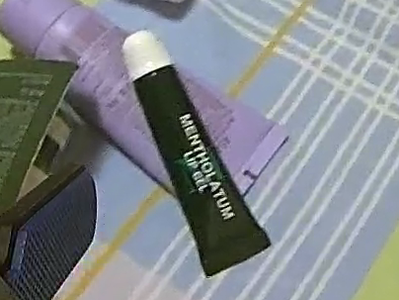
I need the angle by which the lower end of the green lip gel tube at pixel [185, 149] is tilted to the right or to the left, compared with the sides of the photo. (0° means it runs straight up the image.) Right by 25 degrees.
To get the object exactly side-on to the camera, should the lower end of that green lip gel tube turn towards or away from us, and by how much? 0 degrees.
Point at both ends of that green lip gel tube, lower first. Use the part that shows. [239, 263] and [133, 33]
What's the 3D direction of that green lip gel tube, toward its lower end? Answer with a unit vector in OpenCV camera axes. x=0.42, y=0.91, z=0.01
